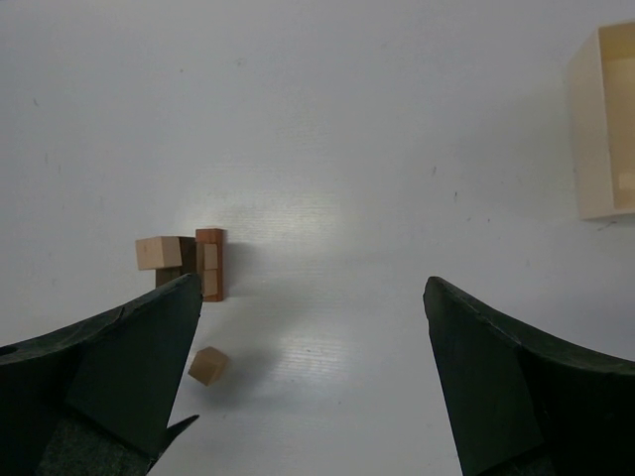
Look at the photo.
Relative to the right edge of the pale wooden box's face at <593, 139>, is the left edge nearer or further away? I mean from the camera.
further away

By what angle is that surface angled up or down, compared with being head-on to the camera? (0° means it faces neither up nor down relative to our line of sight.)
down by 5 degrees

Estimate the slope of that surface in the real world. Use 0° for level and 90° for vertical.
88 degrees

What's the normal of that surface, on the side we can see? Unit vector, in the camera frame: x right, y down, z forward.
(-0.98, 0.06, 0.21)

